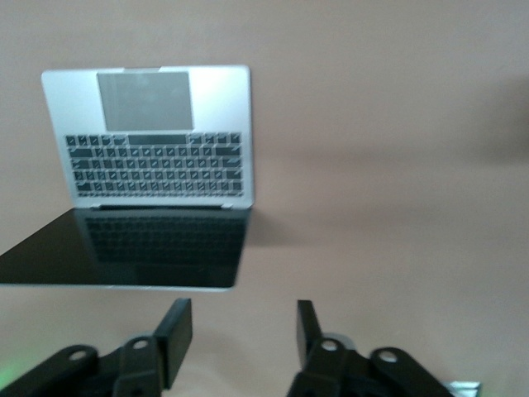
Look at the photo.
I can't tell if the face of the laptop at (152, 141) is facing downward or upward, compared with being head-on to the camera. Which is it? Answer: Downward
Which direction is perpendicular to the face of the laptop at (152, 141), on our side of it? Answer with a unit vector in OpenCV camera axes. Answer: (-0.05, 0.34, -0.94)
